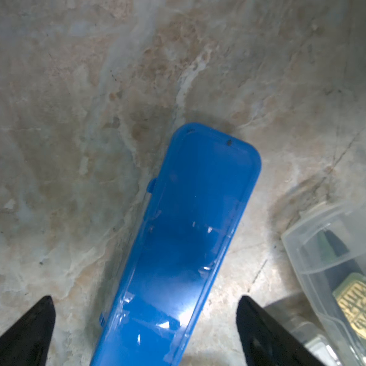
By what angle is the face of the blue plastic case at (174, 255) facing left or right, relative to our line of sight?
6 deg right
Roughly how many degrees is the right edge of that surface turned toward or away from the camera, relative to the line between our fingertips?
2 deg toward
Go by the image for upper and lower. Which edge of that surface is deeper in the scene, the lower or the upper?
lower
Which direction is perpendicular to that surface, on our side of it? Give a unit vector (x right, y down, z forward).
x=0.14, y=0.12, z=-0.98
